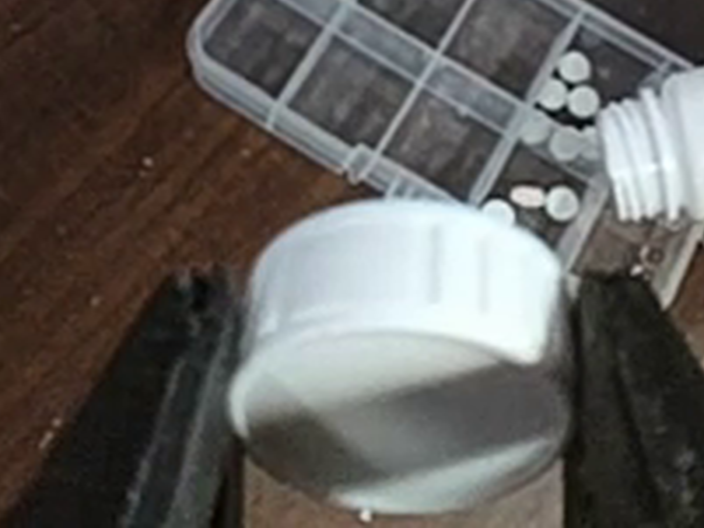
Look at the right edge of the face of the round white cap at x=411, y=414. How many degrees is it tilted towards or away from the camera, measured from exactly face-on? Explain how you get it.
Normal (right, down, forward): x=-0.07, y=0.72, z=-0.69
Result: 3° towards
